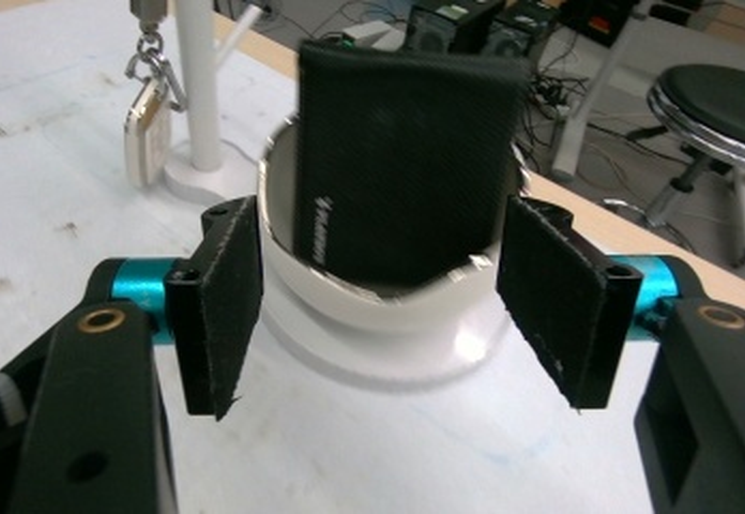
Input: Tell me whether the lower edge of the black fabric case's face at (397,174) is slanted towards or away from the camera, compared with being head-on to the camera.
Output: away
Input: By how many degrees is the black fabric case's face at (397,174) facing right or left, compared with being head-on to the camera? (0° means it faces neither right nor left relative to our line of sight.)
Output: left by 1°
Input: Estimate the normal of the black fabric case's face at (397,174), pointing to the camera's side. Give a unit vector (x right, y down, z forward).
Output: x=-0.07, y=0.40, z=-0.91
